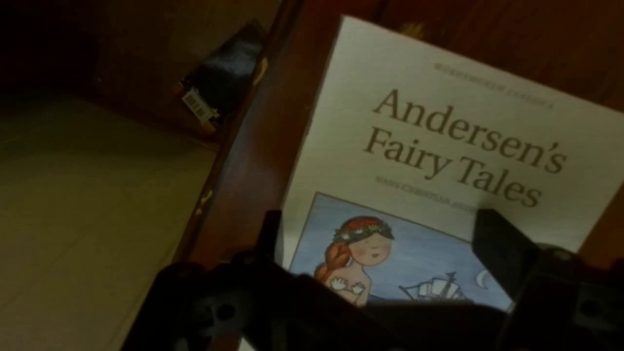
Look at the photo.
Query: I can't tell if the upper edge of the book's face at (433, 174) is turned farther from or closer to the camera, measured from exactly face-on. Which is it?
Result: closer to the camera
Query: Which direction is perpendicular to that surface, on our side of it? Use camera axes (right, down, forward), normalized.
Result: [-0.07, 0.31, -0.95]
